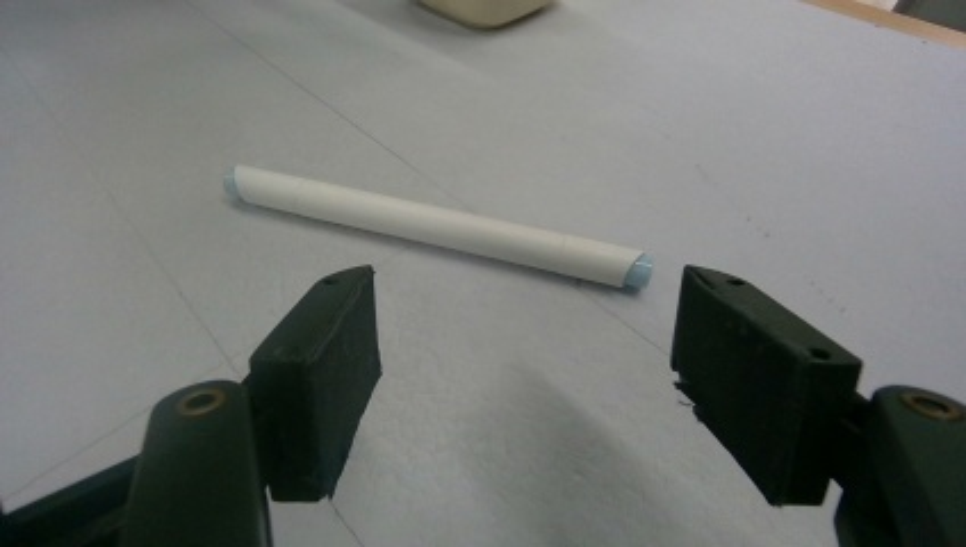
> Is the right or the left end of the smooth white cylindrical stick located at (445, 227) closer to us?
Right.
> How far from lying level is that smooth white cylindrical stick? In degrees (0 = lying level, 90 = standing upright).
0°.
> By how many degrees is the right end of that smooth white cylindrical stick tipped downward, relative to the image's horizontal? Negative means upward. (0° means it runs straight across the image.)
12
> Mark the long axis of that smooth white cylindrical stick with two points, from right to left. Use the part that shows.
(650, 271) and (225, 181)
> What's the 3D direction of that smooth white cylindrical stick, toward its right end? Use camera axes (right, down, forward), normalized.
[0.97, 0.22, -0.14]
